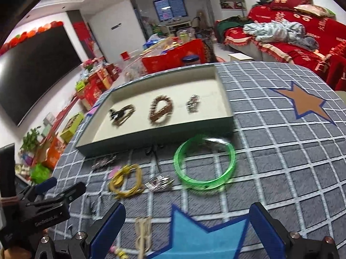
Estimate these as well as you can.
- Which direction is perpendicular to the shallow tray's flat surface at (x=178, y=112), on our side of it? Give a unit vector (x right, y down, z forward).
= x=-0.29, y=-0.70, z=-0.65
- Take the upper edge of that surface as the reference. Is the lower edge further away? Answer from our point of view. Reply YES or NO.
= NO
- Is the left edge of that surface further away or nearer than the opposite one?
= further away
